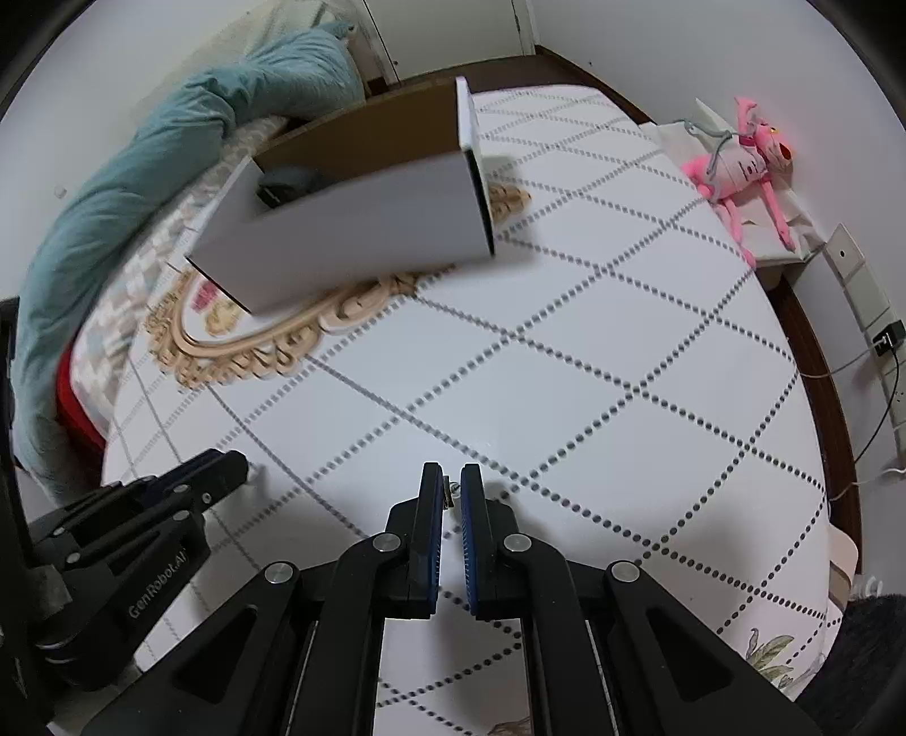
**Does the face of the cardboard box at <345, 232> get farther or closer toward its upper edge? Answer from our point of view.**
Closer.

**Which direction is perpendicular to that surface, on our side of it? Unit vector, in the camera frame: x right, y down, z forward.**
(0.02, 0.90, -0.43)

